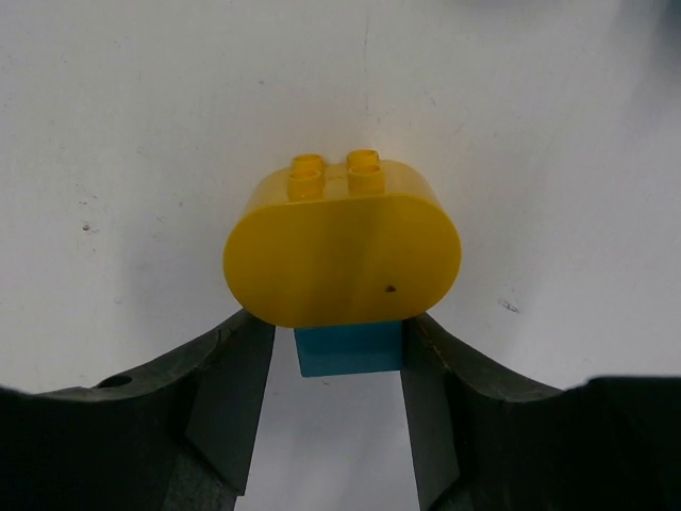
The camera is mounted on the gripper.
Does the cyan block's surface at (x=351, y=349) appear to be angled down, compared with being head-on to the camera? yes
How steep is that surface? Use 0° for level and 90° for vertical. 4 degrees
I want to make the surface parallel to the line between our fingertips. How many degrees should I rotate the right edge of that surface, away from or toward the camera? turn it toward the camera by 2 degrees
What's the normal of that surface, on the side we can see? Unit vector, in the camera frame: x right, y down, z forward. x=0.01, y=0.52, z=-0.85
